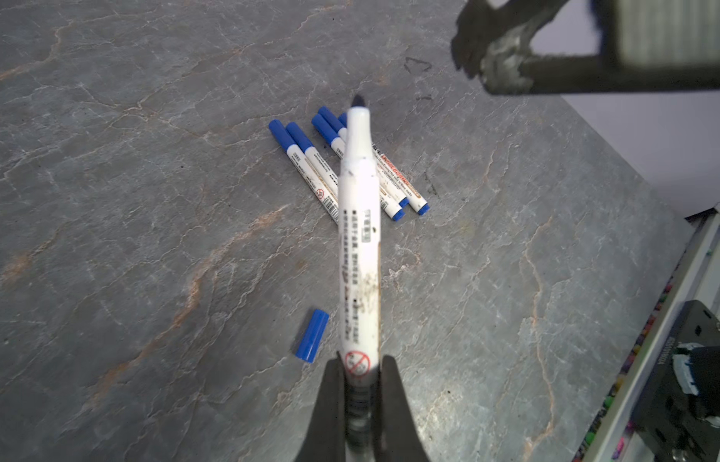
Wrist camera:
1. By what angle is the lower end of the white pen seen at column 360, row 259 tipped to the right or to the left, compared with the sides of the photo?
0°
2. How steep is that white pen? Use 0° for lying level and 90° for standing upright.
24°
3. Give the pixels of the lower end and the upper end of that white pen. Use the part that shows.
column 361, row 446 and column 359, row 95
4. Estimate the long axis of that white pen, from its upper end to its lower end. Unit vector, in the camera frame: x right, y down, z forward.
[0.00, 1.00, 0.00]
